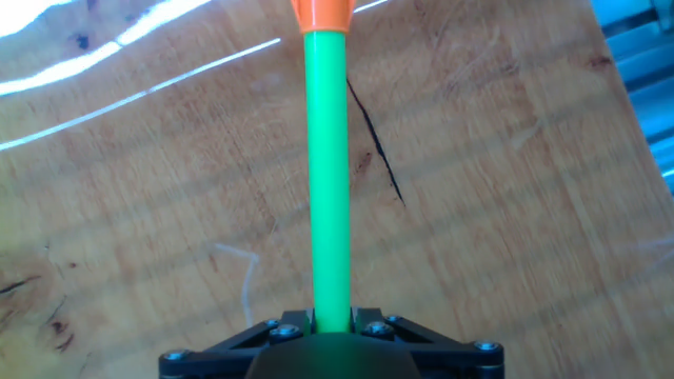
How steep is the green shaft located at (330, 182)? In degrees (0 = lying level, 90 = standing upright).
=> 5 deg
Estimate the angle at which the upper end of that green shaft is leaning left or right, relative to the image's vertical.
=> 1 deg left
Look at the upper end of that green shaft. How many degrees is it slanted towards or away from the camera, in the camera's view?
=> 5 deg towards the camera
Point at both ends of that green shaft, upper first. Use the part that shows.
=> (327, 31) and (333, 331)
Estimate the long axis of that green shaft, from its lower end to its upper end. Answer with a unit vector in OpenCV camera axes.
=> (-0.02, -1.00, -0.09)
